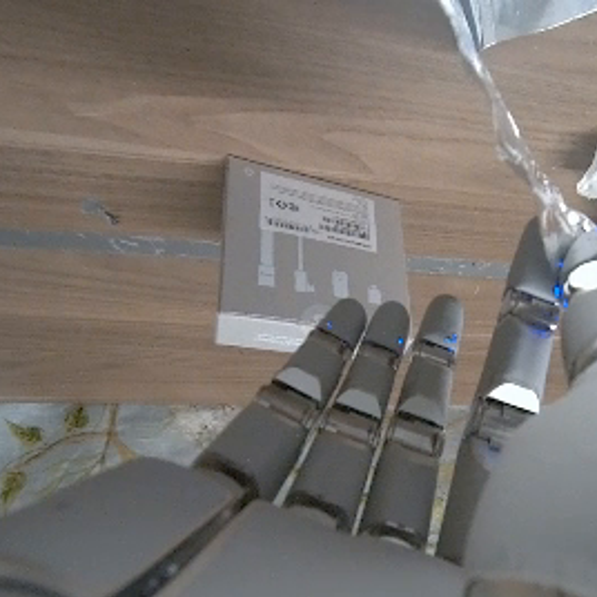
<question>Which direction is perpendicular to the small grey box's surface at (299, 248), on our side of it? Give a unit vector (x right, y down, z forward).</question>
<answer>(0.18, -0.57, -0.80)</answer>
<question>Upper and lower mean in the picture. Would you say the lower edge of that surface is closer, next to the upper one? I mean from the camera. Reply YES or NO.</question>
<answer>YES</answer>
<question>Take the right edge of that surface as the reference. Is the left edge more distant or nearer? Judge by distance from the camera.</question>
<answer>Nearer.</answer>
